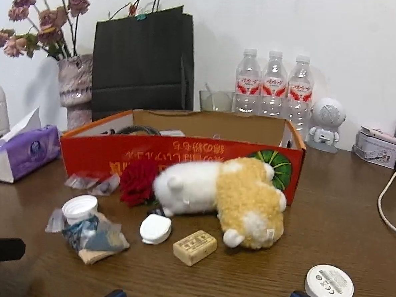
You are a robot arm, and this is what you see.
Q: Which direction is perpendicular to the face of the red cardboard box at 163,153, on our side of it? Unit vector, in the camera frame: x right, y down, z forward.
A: (-0.24, 0.30, -0.92)
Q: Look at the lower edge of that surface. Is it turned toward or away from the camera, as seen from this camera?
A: away
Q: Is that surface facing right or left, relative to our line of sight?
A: left
